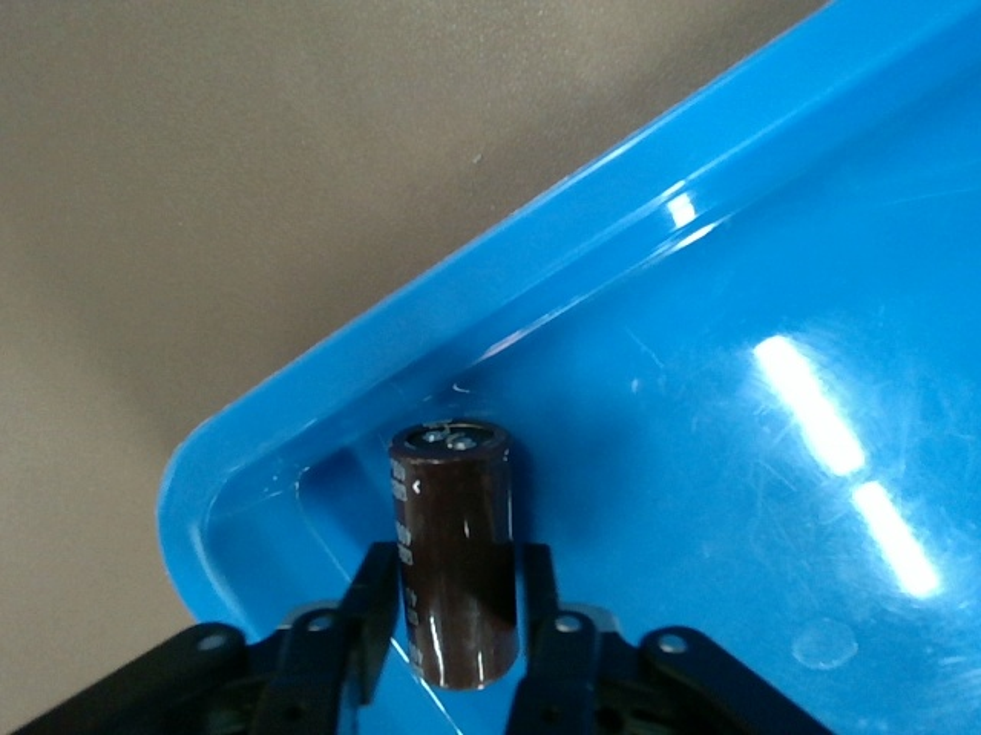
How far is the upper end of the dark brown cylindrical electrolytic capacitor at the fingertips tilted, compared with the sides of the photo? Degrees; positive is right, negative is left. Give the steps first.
Ends: upper [446, 420]; lower [469, 690]
Result: -5

